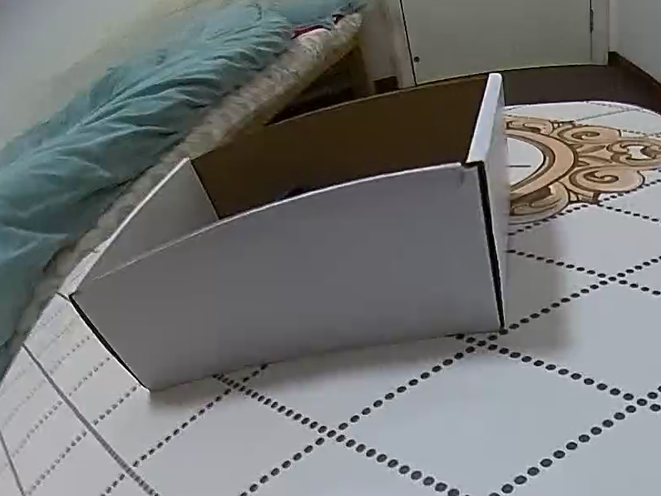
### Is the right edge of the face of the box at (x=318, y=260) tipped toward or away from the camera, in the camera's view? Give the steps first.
Normal (right, down, forward): [-0.23, 0.57, -0.79]
Result: toward

